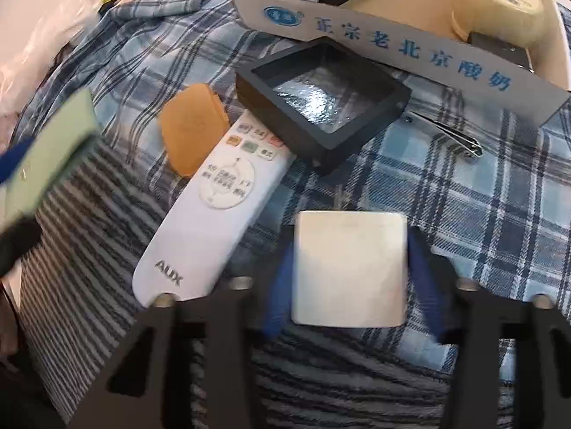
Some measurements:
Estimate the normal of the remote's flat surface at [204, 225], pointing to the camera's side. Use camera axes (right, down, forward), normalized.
x=-0.21, y=-0.42, z=-0.89
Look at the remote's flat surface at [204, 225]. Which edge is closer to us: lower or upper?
lower
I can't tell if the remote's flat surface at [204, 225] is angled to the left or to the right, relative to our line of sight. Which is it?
left
